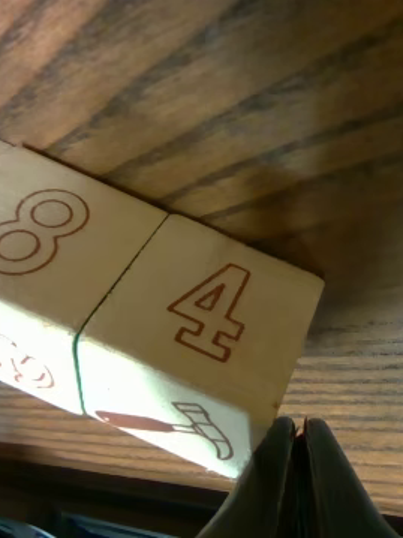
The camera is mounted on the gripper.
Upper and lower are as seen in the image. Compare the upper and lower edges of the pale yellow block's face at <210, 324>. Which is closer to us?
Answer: The lower edge.
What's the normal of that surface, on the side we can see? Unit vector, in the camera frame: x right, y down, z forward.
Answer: (0.07, -0.53, -0.84)
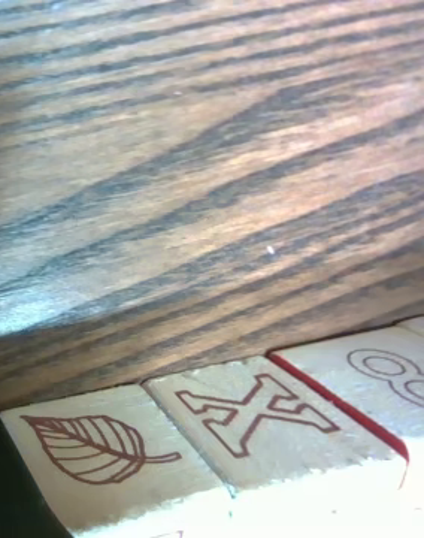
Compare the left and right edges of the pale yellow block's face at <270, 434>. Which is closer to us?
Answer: The left edge.
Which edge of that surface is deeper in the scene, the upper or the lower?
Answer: The upper edge.
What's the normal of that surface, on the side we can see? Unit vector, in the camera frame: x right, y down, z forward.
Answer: (0.11, -0.88, -0.45)
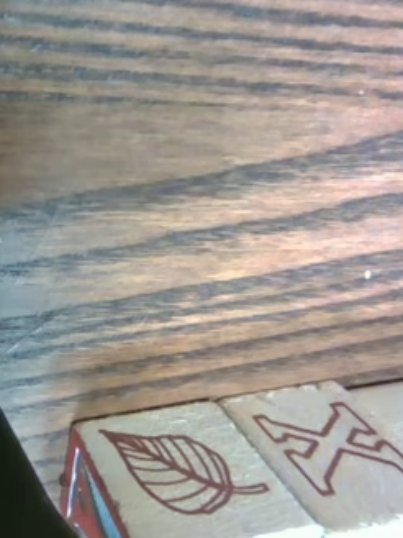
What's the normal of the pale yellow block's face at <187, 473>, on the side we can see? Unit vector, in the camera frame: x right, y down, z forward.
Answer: (0.20, -0.87, -0.45)
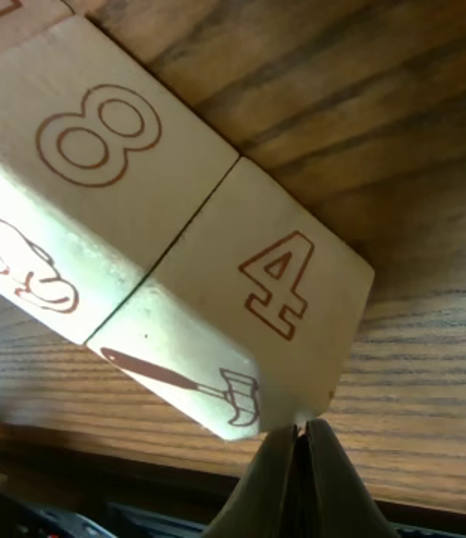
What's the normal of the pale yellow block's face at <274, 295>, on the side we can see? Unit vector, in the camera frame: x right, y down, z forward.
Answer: (0.42, -0.25, -0.87)
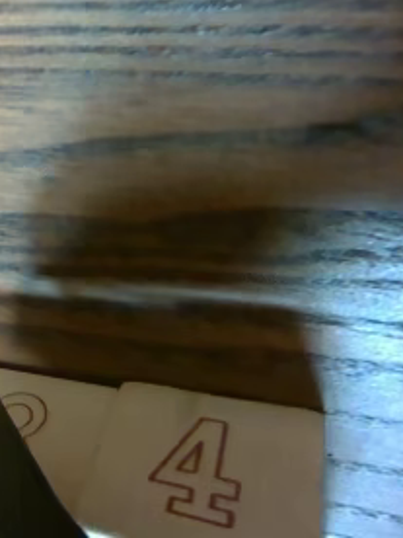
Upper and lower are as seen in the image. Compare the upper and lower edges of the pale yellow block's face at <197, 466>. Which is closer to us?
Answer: The lower edge.
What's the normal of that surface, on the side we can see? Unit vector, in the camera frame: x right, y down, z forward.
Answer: (-0.01, -0.85, -0.52)
